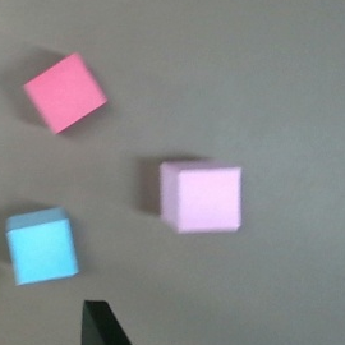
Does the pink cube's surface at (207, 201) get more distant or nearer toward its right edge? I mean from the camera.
More distant
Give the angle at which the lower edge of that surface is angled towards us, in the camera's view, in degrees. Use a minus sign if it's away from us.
-13
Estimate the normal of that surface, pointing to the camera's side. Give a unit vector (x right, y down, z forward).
[0.30, 0.16, -0.94]
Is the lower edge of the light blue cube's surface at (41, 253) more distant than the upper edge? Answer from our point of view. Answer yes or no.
Yes
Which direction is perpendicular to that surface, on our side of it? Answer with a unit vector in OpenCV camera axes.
[0.30, 0.14, -0.94]
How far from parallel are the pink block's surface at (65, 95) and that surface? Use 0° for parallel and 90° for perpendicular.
1°
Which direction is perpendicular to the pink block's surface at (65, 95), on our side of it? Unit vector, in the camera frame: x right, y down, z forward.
[0.31, 0.16, -0.94]
